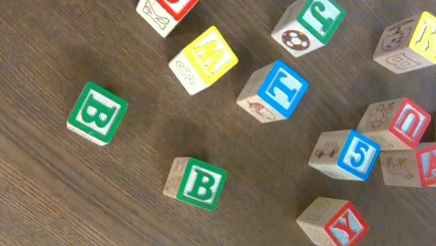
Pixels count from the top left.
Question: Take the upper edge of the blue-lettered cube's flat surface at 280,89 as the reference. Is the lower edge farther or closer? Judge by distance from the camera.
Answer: Closer.

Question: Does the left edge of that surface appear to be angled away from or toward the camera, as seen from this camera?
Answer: Toward the camera.

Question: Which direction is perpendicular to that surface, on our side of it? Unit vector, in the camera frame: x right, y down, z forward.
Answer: x=0.43, y=-0.09, z=-0.90

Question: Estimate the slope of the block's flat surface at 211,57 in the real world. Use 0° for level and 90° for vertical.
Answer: 3°.

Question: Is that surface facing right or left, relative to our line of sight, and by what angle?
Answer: 23° right.

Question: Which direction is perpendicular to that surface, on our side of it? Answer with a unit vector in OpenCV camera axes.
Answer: x=0.40, y=-0.06, z=-0.91

